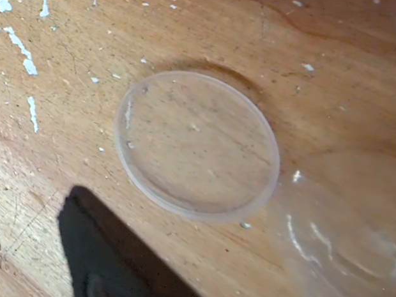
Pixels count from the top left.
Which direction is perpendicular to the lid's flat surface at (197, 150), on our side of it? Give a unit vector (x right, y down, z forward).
(0.02, 0.17, -0.99)

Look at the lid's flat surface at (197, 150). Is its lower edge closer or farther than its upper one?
farther

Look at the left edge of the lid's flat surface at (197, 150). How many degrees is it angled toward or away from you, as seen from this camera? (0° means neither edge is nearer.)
1° toward me

